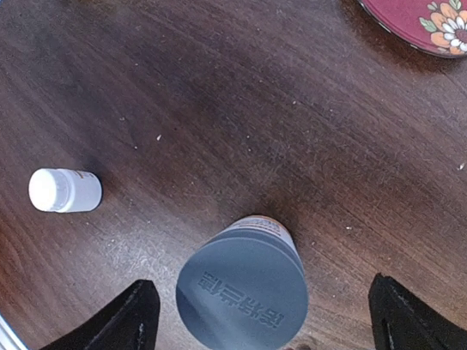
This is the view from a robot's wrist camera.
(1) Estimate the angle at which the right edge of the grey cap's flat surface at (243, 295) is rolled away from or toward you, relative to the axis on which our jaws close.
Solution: 2 degrees toward
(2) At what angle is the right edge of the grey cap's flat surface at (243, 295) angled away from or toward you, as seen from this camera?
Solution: 6 degrees toward
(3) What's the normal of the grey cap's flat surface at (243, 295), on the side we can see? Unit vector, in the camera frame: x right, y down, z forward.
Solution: [-0.13, -0.06, -0.99]
